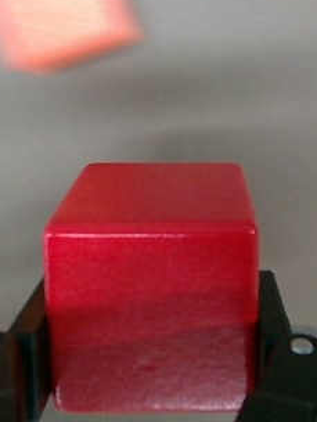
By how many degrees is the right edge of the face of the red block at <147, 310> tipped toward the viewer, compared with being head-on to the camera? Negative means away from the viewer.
6
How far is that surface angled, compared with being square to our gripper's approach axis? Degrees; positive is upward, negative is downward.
-2
